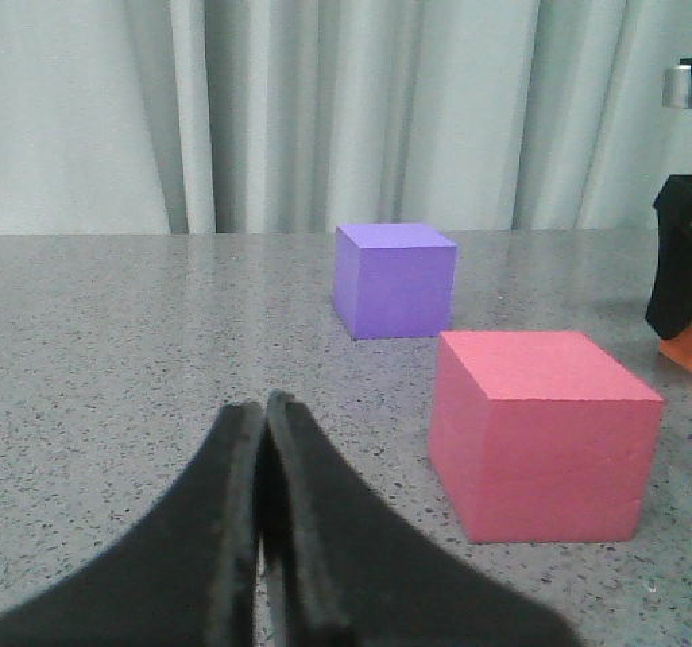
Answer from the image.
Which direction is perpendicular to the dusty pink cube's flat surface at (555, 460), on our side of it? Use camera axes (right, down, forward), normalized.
x=0.12, y=0.38, z=-0.92
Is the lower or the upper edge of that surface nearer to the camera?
The upper edge
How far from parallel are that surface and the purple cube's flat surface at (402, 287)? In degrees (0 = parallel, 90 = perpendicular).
7 degrees
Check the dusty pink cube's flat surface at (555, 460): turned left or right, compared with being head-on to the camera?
Right
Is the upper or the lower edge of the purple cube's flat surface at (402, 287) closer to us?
The upper edge
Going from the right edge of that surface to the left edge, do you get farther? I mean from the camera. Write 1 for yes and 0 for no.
0
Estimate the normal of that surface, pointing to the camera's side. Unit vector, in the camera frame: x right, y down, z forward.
x=0.24, y=0.38, z=-0.89
